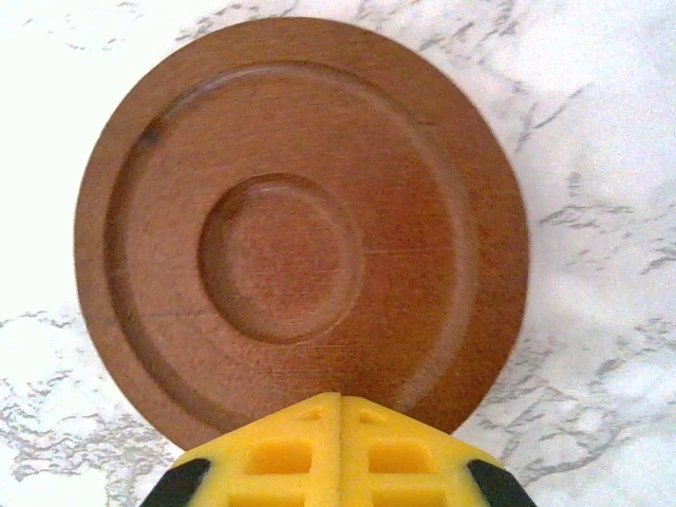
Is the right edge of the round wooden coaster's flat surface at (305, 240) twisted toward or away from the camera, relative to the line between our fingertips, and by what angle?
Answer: 11 degrees toward the camera
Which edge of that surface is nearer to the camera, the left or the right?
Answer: the right edge
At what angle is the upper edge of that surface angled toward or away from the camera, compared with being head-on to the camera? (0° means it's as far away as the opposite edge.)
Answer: 4 degrees toward the camera
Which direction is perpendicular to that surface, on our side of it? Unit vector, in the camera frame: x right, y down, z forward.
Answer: [-0.20, 0.09, -0.98]
